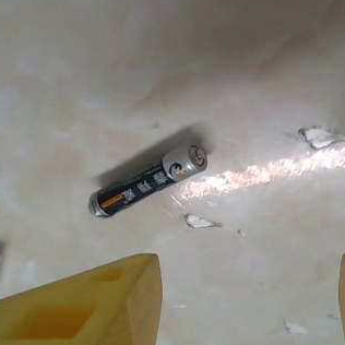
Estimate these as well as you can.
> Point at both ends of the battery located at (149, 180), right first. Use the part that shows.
(205, 151) and (90, 211)
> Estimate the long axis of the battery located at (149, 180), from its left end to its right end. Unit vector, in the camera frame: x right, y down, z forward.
x=0.75, y=-0.38, z=-0.54
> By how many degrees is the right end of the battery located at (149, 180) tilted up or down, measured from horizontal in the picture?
27° up.
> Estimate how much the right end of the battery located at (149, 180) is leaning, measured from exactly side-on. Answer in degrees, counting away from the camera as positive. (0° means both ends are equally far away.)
-37
